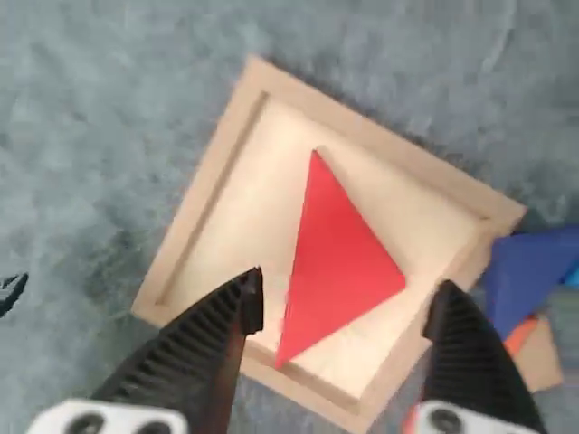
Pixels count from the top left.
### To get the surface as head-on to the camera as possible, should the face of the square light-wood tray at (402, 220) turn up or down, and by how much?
Turn it 11 degrees up.

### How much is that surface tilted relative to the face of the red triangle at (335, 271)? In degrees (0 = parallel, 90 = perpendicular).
2 degrees.

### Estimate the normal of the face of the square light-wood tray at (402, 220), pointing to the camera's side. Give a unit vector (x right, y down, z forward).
[-0.14, 0.18, -0.97]

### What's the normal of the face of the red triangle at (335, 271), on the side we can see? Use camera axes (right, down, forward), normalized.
[-0.11, 0.19, -0.98]

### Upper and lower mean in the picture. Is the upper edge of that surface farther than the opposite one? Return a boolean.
False

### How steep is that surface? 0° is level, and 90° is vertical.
2 degrees.

